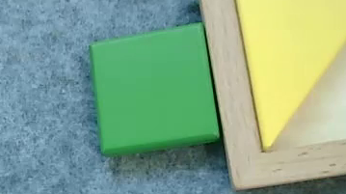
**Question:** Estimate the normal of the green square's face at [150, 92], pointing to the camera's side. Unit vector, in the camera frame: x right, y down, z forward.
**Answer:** [-0.03, -0.28, -0.96]

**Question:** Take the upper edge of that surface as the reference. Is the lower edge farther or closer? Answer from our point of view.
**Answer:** closer

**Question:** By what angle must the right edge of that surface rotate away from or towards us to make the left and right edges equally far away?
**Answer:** turn it 5 degrees away from us

